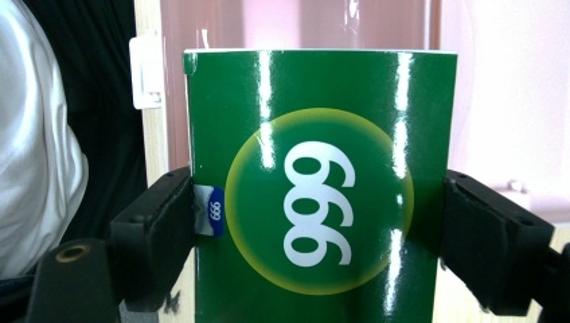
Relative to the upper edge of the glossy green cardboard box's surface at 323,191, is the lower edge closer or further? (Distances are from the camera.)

Further

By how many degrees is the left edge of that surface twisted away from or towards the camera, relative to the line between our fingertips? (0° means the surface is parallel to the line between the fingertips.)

Away from the camera by 2 degrees

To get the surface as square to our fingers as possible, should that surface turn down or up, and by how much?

Turn it down by 9 degrees

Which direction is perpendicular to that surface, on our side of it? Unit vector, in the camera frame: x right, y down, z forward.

x=-0.03, y=0.16, z=-0.99

